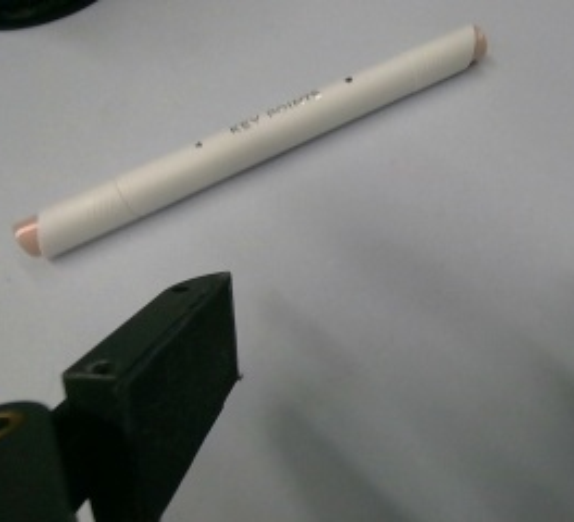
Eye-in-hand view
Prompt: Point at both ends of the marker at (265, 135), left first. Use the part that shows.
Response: (20, 246) and (485, 37)

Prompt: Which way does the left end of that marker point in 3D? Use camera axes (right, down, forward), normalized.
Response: x=-0.89, y=0.46, z=-0.01

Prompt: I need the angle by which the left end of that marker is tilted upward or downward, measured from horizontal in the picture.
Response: 24° down

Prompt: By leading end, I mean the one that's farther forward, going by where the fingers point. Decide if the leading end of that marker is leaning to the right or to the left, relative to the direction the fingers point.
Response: Right

